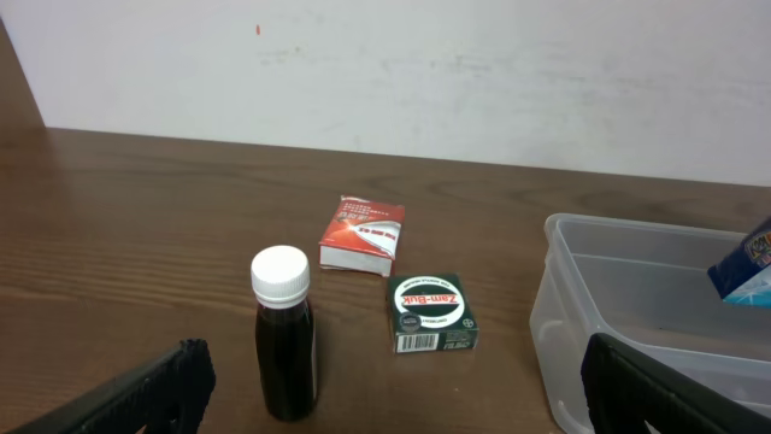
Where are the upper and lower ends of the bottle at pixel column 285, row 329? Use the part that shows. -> column 280, row 246 and column 290, row 421
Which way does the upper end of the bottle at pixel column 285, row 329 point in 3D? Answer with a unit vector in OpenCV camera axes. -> x=0.06, y=-0.91, z=-0.41
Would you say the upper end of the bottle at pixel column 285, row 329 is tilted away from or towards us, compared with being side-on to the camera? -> Towards.
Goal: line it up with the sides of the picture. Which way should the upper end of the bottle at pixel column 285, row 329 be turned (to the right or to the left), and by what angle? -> Turn it right by 3 deg.
